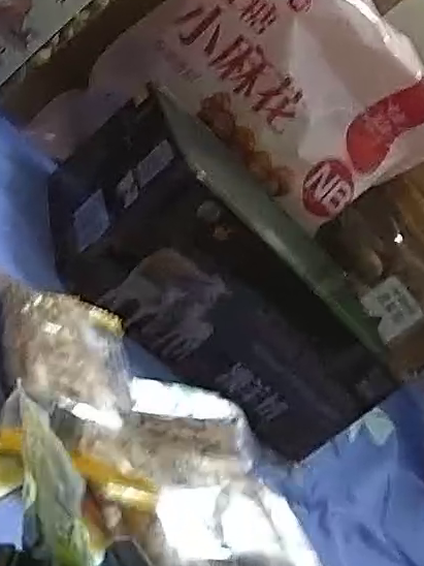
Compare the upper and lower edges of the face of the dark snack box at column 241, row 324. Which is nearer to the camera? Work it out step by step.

Normal (right, down, forward): [0.21, 0.54, -0.81]
Result: Upper.

